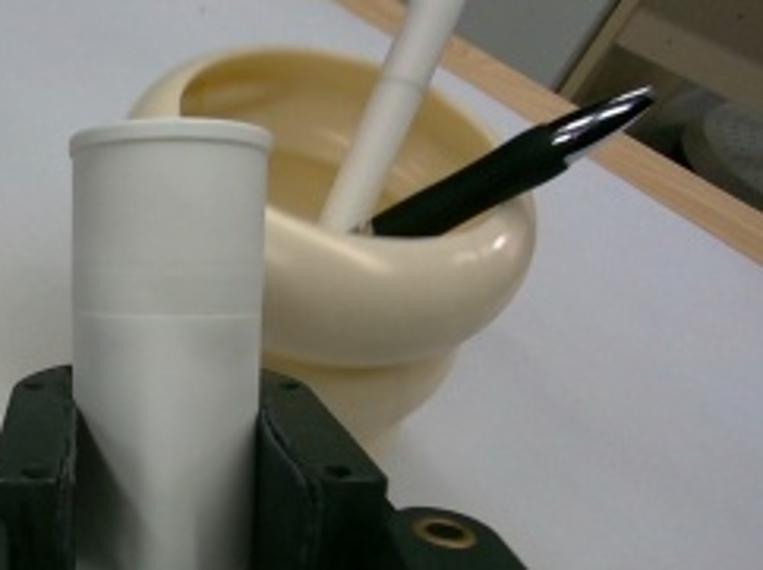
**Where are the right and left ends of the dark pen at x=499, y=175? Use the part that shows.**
x=653, y=93 and x=375, y=241

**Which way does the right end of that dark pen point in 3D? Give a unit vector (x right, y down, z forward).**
(0.88, -0.44, -0.18)

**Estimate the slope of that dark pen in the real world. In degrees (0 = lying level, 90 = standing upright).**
50 deg

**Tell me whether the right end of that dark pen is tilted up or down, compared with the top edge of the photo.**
Up

